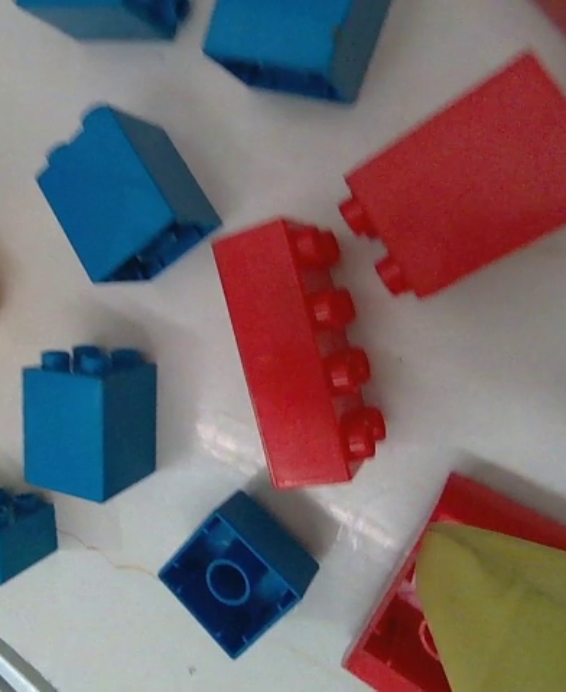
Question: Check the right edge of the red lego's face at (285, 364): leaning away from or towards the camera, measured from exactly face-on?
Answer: Towards the camera

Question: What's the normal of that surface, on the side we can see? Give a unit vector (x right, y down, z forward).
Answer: (-0.30, 0.11, -0.95)

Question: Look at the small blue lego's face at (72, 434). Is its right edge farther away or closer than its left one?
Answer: Closer

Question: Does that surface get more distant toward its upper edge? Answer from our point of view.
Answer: No

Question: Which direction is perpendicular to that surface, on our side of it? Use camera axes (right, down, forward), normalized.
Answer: (-0.28, 0.12, -0.95)

